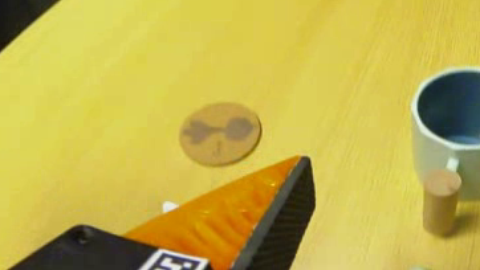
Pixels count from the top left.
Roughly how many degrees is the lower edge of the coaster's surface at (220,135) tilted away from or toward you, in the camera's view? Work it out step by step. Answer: Normal (right, down, forward): (-0.28, -0.54, -0.79)
Result: Toward me by 35°.
